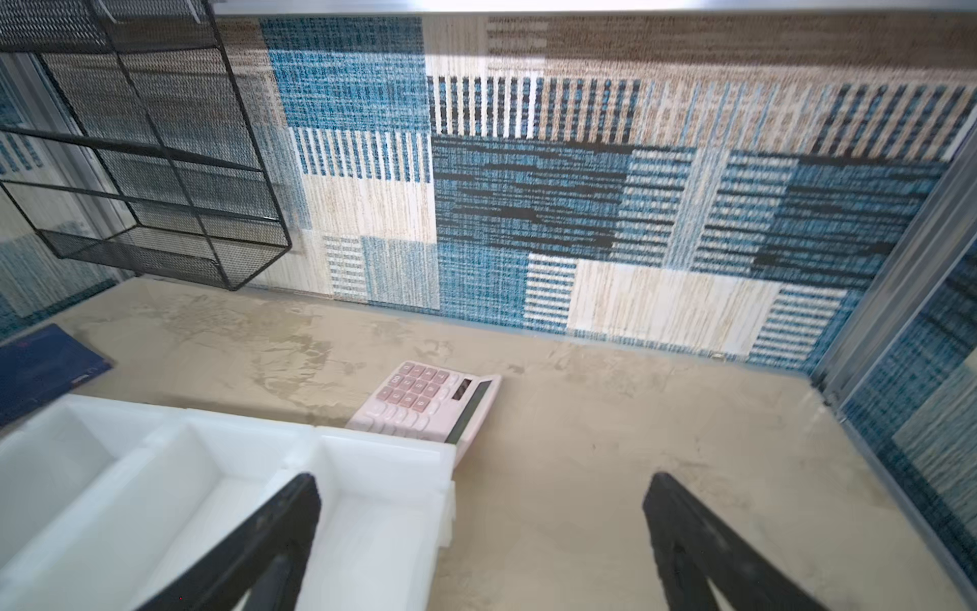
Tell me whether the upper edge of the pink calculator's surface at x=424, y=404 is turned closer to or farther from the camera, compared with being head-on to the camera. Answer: farther
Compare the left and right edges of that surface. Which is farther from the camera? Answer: left
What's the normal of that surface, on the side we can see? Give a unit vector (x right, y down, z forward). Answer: [-0.11, -0.85, -0.52]
